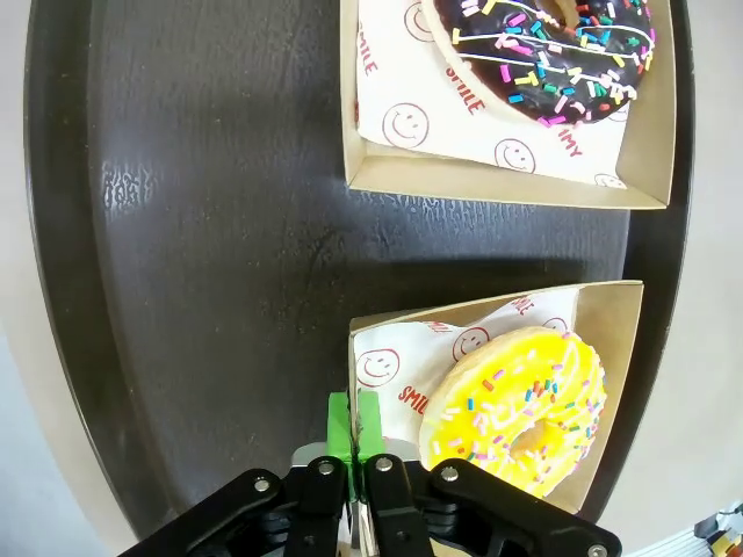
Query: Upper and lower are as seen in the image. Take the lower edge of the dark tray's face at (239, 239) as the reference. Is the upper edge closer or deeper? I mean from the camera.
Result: closer
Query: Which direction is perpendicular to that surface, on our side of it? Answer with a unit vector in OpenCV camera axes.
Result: (0.08, 0.29, -0.95)
